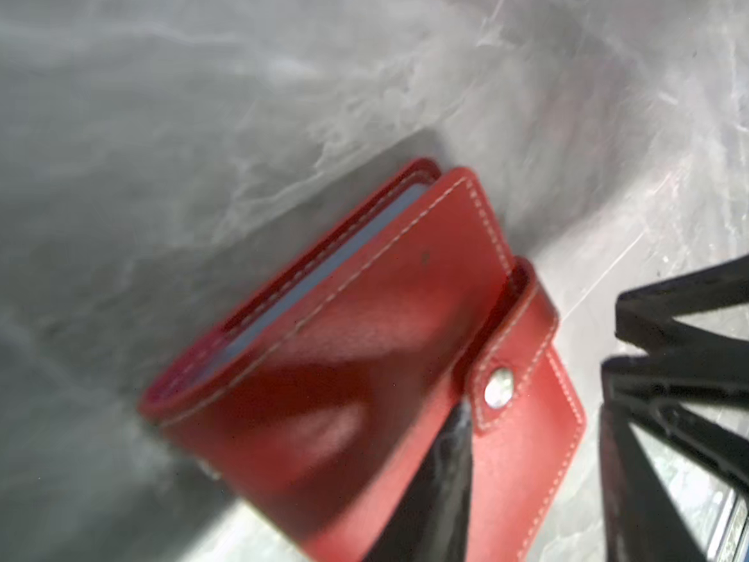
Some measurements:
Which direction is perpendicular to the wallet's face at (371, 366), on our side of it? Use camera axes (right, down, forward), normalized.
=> x=0.45, y=0.19, z=-0.87
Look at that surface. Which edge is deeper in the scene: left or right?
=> the right edge
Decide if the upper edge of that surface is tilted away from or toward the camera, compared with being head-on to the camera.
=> toward the camera
